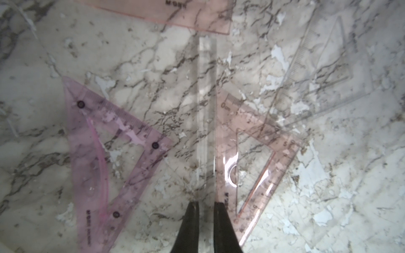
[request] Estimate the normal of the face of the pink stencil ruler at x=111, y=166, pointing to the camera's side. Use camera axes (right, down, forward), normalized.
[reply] (0.09, 0.12, -0.99)
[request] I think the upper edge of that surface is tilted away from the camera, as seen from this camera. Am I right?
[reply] no
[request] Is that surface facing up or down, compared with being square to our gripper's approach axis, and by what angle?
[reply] 19 deg up
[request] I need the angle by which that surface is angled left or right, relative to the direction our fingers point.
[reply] 6 deg right
